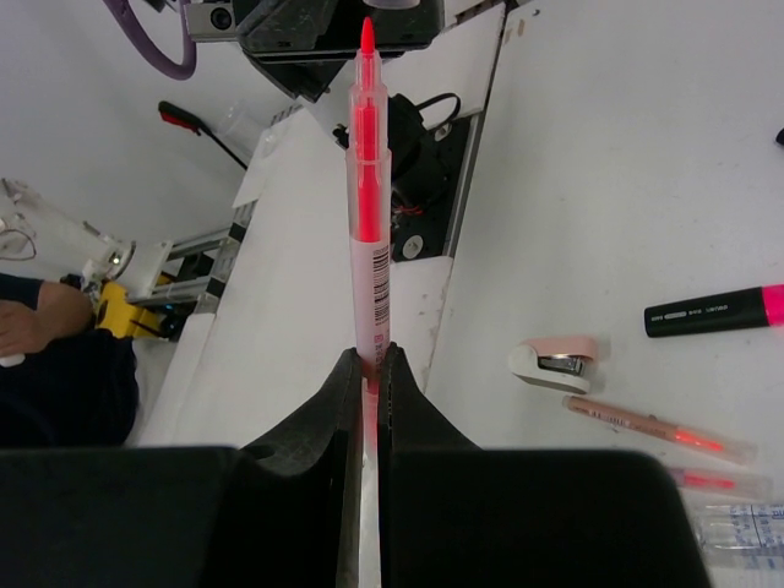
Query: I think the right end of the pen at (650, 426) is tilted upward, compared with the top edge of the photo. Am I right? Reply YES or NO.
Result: NO
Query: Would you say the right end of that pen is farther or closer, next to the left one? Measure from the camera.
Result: closer
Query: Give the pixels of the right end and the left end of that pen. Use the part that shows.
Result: (754, 457) and (563, 400)
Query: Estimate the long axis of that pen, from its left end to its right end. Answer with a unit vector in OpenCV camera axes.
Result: x=0.71, y=0.14, z=-0.69
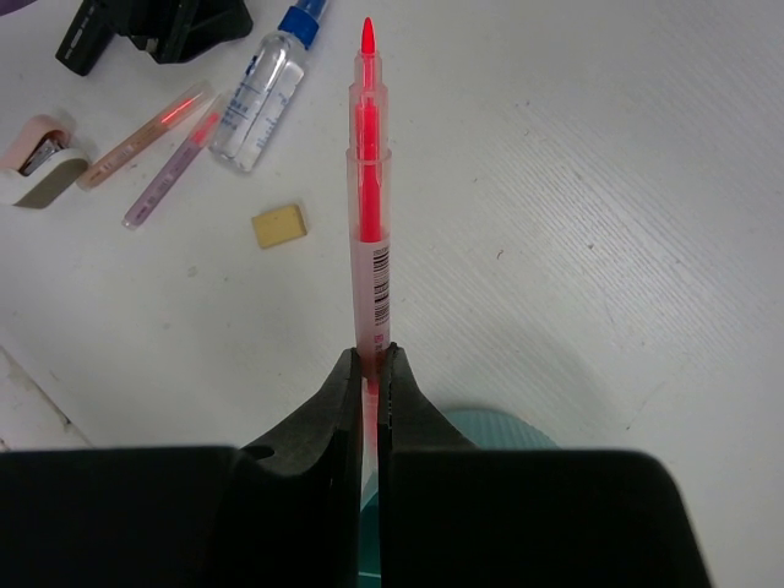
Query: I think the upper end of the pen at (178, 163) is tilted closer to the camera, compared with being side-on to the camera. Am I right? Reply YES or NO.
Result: YES
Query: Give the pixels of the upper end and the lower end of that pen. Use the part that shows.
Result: (227, 100) and (128, 228)
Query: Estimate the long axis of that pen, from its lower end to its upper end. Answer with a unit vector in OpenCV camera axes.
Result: x=0.65, y=-0.75, z=-0.09
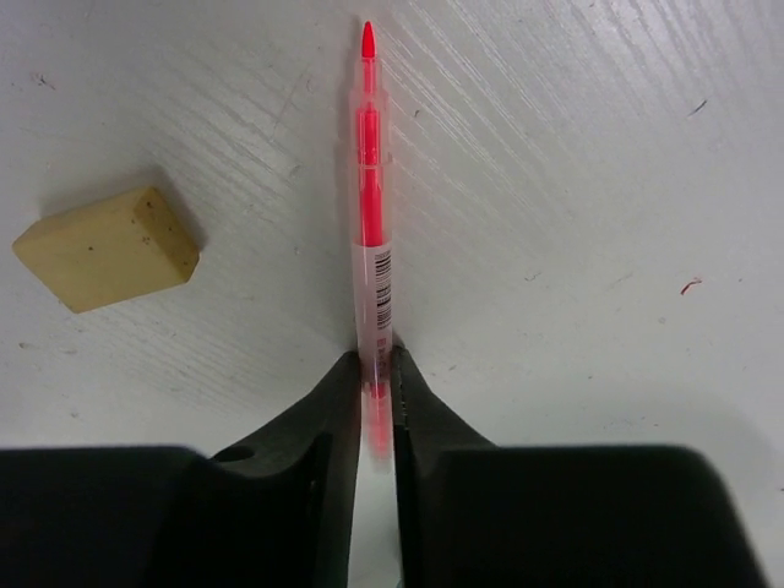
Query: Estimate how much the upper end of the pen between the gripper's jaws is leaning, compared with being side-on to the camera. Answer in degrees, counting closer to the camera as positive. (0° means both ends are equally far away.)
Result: 34
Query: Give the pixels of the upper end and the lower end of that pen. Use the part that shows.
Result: (366, 22) and (375, 456)
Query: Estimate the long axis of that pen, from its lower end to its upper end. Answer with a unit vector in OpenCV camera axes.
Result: x=0.00, y=-0.84, z=-0.54
